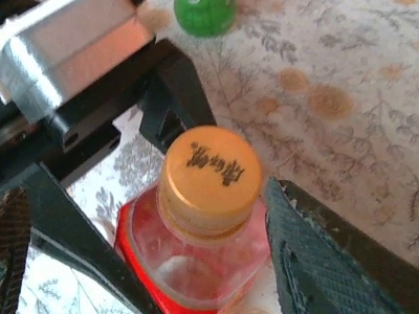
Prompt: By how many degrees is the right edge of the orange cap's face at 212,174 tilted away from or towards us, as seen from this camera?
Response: away from us by 5 degrees

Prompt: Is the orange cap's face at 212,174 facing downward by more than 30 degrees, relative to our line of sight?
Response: no

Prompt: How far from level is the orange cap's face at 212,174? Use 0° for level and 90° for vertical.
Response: 10 degrees

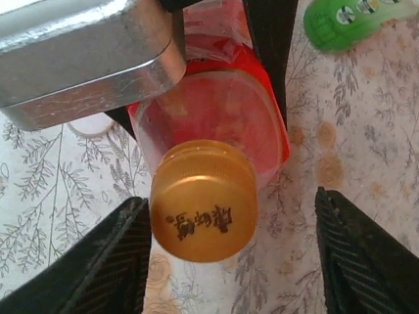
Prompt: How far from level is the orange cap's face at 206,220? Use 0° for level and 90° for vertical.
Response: 35 degrees

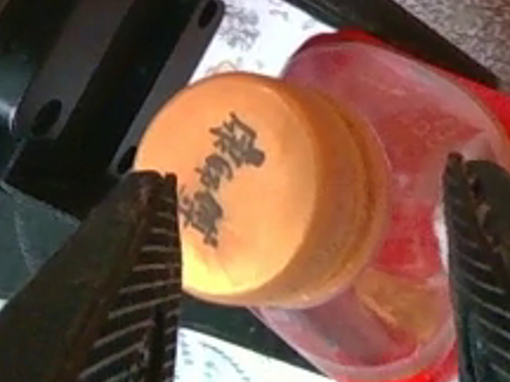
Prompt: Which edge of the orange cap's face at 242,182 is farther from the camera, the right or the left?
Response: the left edge

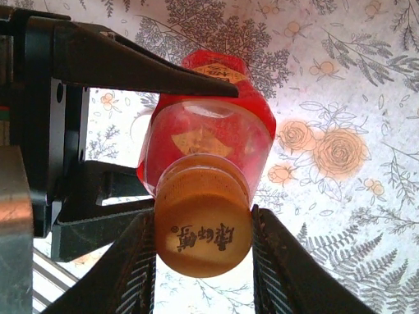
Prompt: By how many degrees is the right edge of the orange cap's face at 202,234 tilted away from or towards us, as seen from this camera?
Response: away from us by 2 degrees

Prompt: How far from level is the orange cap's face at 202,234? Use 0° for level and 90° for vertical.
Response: 14 degrees

